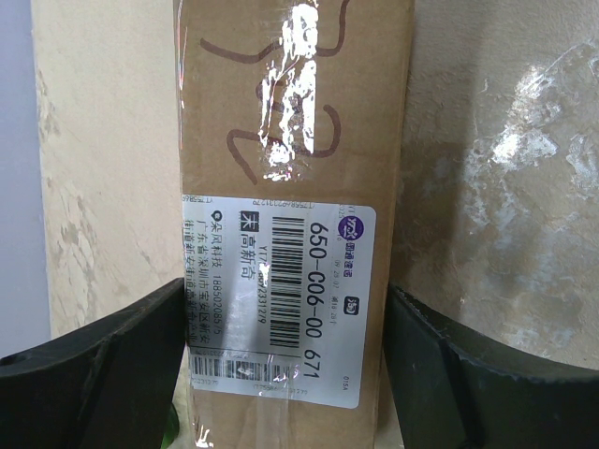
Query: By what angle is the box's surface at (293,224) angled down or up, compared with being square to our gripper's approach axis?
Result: Up by 37 deg
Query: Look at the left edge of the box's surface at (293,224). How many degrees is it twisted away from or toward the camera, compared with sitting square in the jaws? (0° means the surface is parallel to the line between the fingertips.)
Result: Away from the camera by 6 deg
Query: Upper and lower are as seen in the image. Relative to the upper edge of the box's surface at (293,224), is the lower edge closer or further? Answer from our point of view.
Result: Further
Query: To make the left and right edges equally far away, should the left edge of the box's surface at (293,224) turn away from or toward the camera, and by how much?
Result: Turn it toward the camera by 8 deg
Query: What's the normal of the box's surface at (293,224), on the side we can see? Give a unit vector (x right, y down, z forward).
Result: x=-0.11, y=0.18, z=-0.98
